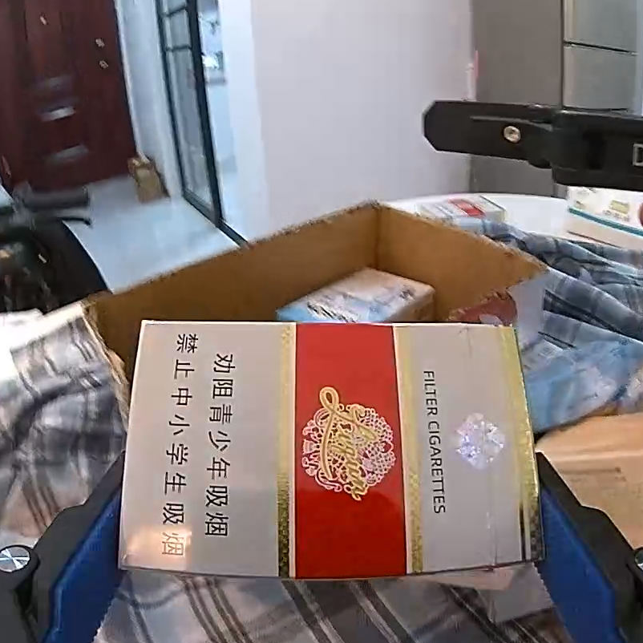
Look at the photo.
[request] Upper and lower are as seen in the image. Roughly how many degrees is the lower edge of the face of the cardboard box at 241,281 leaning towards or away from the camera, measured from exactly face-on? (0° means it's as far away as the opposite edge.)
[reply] away by 20 deg
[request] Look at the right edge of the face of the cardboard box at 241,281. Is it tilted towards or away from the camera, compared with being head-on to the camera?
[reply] away
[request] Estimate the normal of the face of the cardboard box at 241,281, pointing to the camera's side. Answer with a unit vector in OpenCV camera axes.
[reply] [0.58, 0.37, -0.73]
